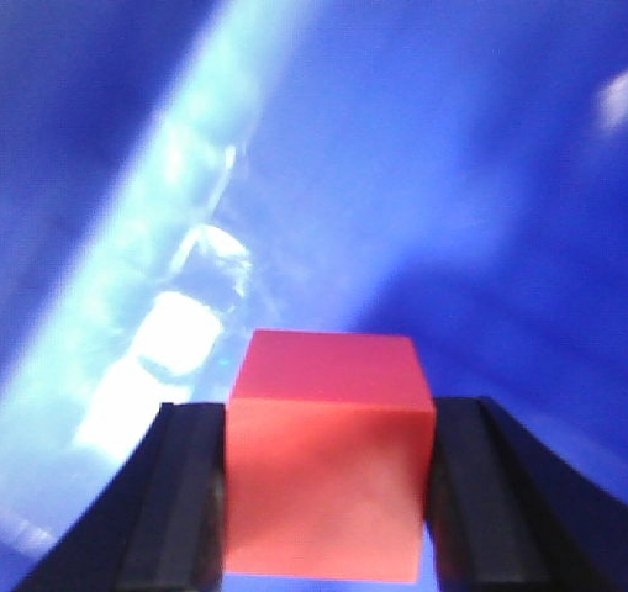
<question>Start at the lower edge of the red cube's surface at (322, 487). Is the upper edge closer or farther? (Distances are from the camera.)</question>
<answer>Closer.</answer>
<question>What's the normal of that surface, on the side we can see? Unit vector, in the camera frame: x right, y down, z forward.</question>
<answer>[-0.02, 0.31, -0.95]</answer>
